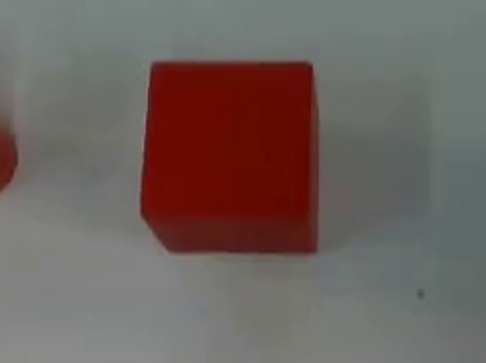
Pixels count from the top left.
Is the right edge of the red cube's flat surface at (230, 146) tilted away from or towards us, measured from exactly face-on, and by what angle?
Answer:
8° towards us
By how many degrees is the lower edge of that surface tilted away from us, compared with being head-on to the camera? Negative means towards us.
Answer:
-21
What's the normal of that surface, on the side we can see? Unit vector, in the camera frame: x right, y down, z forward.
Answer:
[-0.12, -0.33, -0.94]
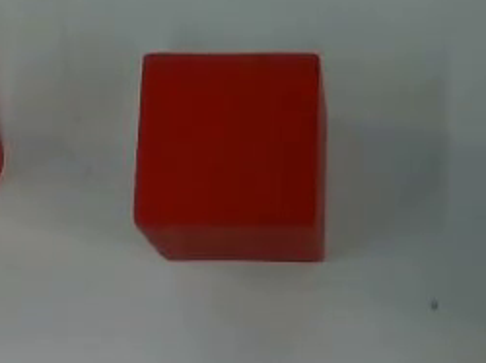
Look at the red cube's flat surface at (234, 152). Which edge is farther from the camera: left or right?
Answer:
the left edge
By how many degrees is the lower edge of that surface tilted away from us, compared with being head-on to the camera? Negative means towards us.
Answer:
-18
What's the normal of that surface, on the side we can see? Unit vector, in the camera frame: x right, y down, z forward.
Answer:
[-0.13, -0.28, -0.95]
